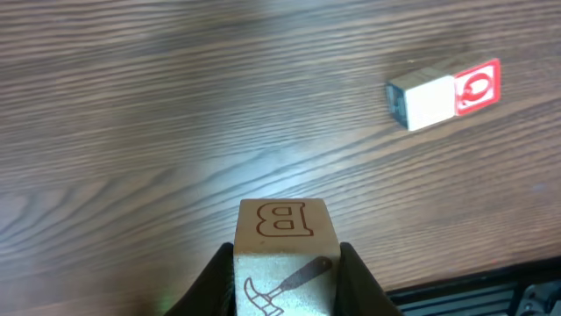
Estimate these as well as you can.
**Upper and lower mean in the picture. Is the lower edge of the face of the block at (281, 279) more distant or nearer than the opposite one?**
more distant

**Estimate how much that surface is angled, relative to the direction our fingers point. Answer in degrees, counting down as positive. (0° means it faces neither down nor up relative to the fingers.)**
-11

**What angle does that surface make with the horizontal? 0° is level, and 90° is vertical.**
13°

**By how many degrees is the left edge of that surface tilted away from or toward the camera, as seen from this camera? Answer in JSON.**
{"direction": "toward", "degrees": 4}

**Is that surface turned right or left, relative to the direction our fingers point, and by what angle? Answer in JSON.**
{"direction": "right", "degrees": 4}

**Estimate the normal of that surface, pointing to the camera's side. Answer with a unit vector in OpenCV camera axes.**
x=0.05, y=0.26, z=-0.96

